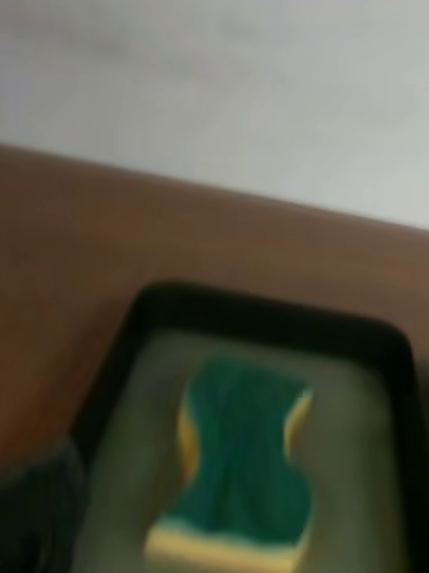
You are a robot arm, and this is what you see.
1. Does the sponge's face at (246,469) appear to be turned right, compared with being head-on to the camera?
Yes
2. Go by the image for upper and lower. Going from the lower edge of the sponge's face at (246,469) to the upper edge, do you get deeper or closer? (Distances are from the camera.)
Deeper
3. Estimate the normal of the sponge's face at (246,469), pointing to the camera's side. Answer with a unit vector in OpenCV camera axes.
(0.14, -0.81, -0.58)
